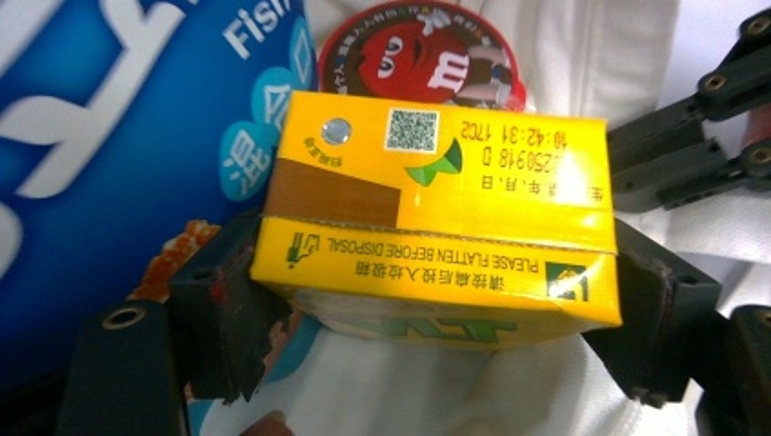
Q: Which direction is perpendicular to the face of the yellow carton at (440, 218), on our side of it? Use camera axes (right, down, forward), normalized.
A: (-0.05, -0.24, -0.97)
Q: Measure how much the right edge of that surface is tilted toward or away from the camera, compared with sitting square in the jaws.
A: 3 degrees toward
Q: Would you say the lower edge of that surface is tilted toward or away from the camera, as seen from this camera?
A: Toward
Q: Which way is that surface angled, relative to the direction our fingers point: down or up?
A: Up
